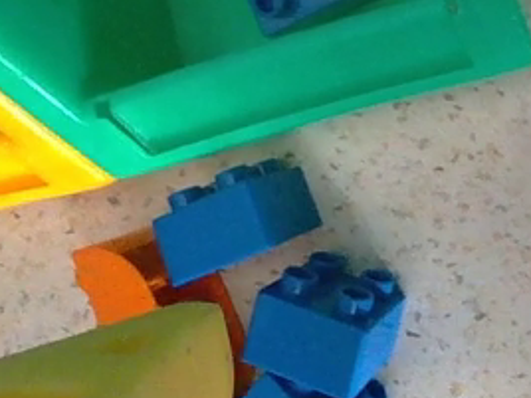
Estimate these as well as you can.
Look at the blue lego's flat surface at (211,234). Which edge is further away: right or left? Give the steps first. Normal (right, down, forward): (-0.46, 0.15, -0.87)
Result: The left edge
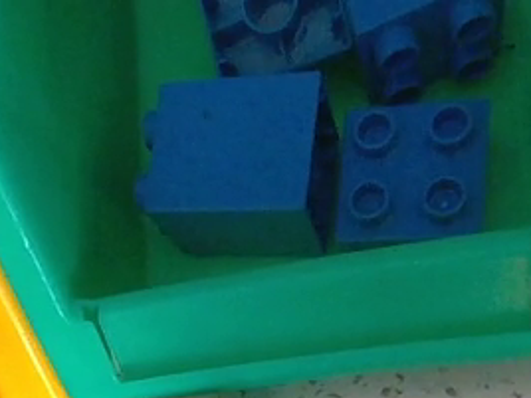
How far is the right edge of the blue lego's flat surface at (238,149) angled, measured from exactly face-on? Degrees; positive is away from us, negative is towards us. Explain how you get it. Normal (right, down, forward): (-0.22, -0.35, -0.91)
Result: -16
